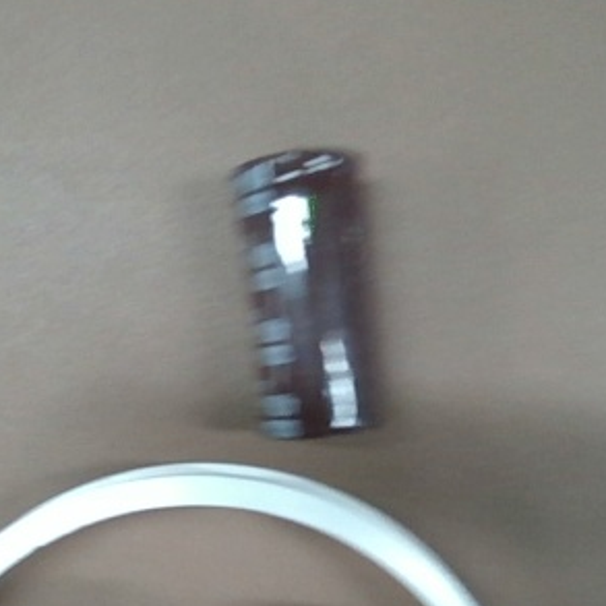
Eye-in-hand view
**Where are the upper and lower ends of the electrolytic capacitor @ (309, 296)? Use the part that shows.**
(297, 150) and (320, 435)

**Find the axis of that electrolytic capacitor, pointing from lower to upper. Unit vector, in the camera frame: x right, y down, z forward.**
[-0.09, -1.00, 0.00]

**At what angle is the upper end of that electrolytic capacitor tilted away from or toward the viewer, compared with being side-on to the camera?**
away by 1°

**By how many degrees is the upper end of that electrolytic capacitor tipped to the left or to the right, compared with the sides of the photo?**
left by 5°

